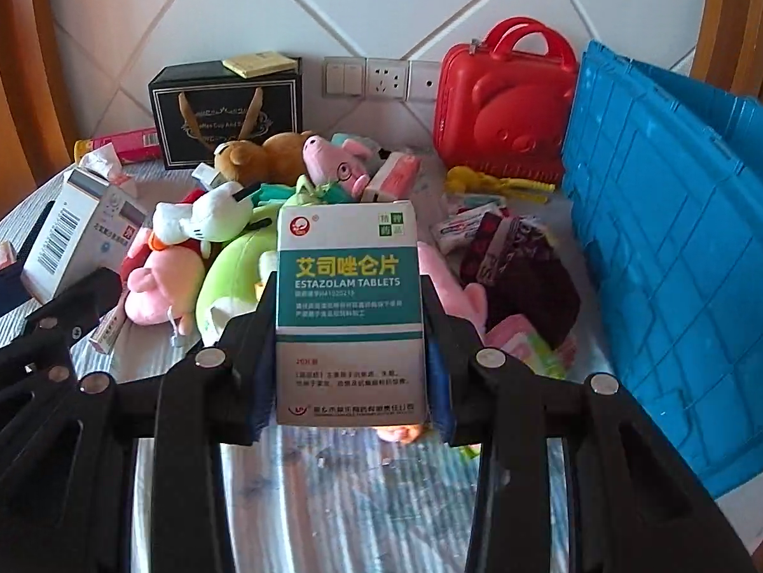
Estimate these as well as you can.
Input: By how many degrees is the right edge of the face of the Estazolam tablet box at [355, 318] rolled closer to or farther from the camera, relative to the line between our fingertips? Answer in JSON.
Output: {"direction": "closer", "degrees": 2}
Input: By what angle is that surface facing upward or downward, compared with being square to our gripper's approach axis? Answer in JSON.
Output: {"direction": "up", "degrees": 37}
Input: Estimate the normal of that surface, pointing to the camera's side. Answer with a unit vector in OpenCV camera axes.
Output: x=0.06, y=-0.13, z=-0.99
